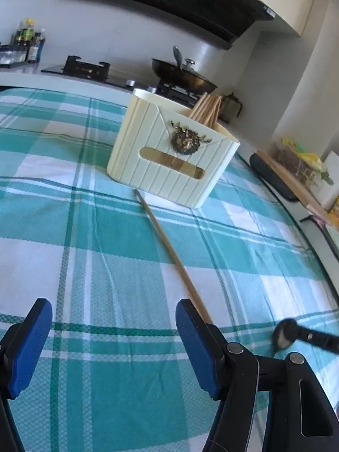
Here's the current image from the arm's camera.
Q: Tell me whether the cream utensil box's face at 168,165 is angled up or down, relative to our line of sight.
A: down
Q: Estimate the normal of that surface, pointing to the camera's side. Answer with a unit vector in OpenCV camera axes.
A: x=0.06, y=0.65, z=-0.76
